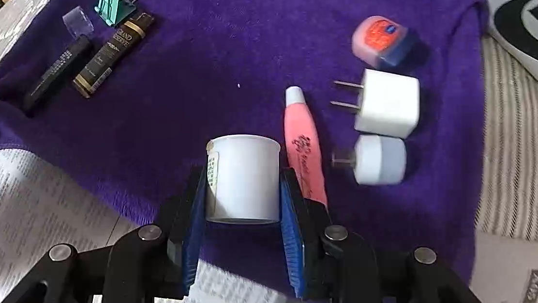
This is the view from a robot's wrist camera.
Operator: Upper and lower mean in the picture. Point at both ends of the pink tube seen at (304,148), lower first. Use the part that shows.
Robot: (316,209) and (290,86)
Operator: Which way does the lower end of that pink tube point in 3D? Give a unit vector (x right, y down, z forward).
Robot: (0.15, 0.92, -0.35)
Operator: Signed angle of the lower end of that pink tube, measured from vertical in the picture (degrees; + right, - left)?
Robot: 12
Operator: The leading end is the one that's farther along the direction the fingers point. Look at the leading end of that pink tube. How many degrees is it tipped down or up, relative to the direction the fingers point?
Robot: Up by 44 degrees
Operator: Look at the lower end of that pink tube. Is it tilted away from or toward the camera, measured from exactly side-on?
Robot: Toward
